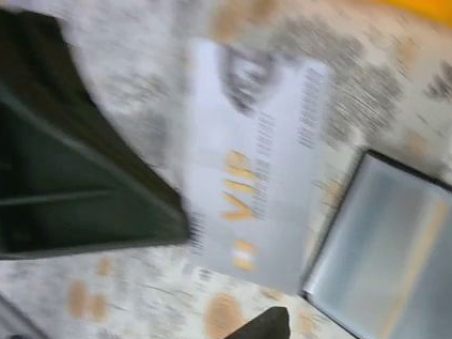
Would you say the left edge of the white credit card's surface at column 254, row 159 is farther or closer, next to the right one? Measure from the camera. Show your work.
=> Normal (right, down, forward): (-0.53, 0.14, -0.84)
Result: Farther.
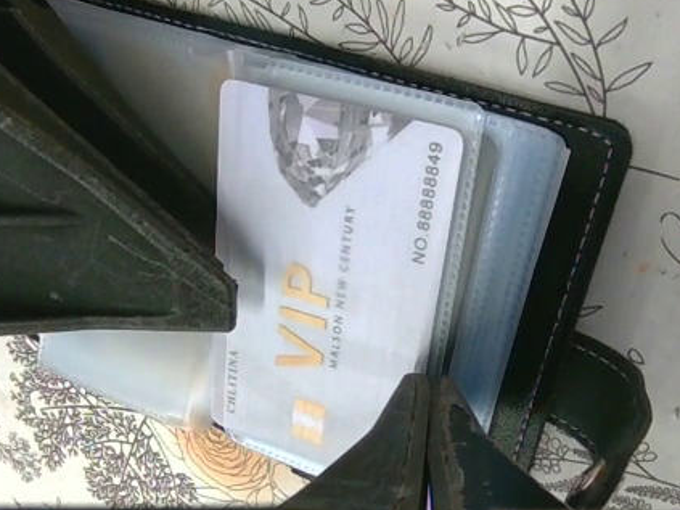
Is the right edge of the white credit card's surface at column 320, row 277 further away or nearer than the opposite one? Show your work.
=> Normal (right, down, forward): (-0.46, 0.25, -0.85)
Result: Nearer.
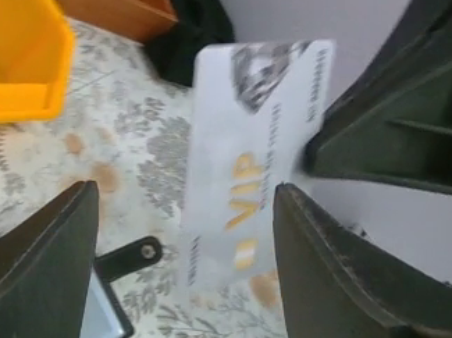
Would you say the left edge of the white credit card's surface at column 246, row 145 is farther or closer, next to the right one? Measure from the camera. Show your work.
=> Normal (right, down, forward): (0.54, 0.41, -0.73)
Result: Closer.
